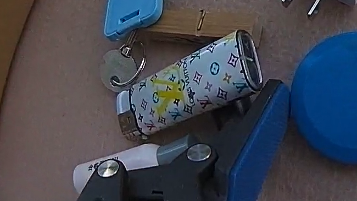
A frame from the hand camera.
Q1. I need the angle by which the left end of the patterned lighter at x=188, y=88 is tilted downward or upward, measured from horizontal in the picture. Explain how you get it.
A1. Ends: left x=116, y=120; right x=260, y=56
Result: 24 deg down

